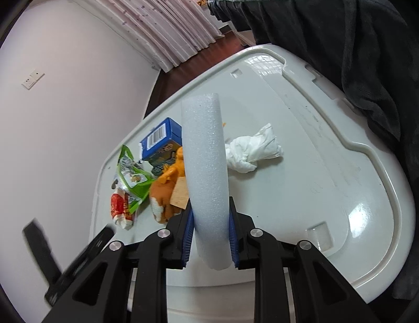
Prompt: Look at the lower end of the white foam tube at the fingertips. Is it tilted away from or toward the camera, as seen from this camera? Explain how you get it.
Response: Ends: lower (215, 270); upper (202, 94)
Axis, upper to lower (right, down, forward): [0.07, 0.99, 0.11]
Result: away from the camera

